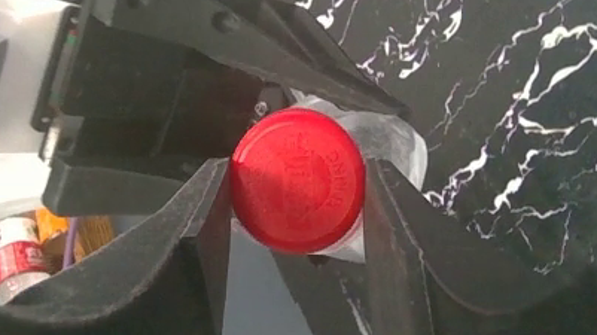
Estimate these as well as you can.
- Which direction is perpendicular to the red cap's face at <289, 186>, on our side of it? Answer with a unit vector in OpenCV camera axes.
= [-0.01, 0.02, -1.00]
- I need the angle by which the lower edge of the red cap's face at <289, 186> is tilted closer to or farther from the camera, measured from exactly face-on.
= farther from the camera by 3°
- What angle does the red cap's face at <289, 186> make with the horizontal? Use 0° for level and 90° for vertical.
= 46°
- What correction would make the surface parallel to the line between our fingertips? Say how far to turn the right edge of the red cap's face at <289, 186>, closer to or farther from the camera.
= turn it farther from the camera by 1°
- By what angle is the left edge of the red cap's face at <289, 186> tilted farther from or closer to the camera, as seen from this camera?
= farther from the camera by 2°
